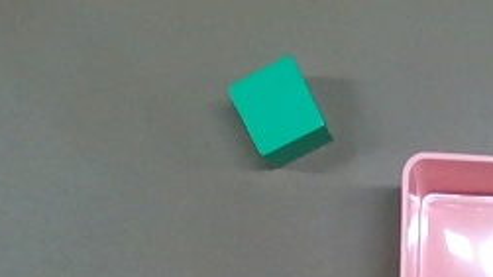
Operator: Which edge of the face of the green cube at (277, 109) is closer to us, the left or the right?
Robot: right
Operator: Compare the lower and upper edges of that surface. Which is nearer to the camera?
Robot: lower
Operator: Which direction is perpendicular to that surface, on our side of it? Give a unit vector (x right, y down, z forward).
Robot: x=-0.23, y=-0.15, z=-0.96
